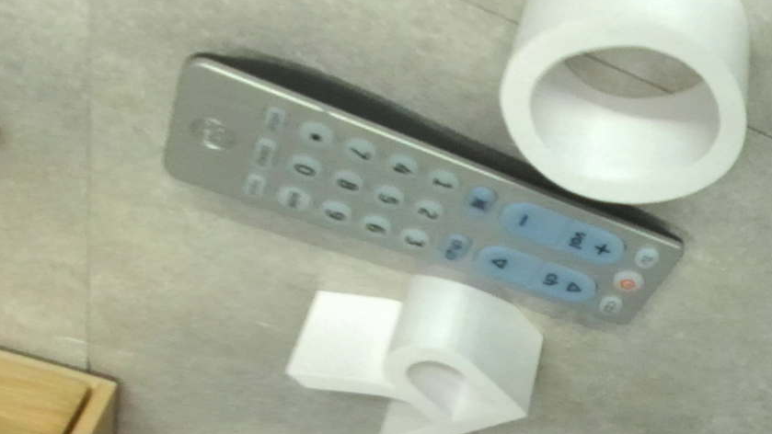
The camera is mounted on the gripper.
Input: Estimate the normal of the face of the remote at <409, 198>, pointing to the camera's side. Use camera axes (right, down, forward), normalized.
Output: [-0.17, 0.68, -0.71]
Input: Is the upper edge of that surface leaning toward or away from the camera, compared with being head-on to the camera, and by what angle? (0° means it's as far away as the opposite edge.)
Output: Toward by 42°.
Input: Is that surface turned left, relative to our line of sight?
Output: Yes.
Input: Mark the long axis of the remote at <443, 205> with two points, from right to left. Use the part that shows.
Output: <666, 295> and <173, 96>
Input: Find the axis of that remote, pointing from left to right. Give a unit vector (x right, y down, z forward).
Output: [0.93, 0.36, 0.10]
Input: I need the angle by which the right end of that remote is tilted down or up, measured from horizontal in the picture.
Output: Down by 22°.
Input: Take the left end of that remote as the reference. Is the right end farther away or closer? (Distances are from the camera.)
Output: Farther away.
